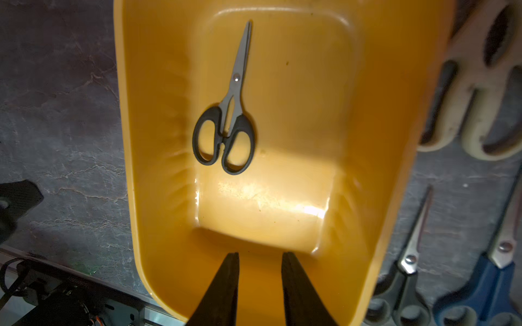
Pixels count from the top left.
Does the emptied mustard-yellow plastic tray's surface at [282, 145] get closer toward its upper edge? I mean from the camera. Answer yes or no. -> Yes.
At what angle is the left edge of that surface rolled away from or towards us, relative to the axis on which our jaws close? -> Away by 9 degrees.
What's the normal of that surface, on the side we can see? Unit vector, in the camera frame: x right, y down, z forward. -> [-0.15, 0.25, -0.96]
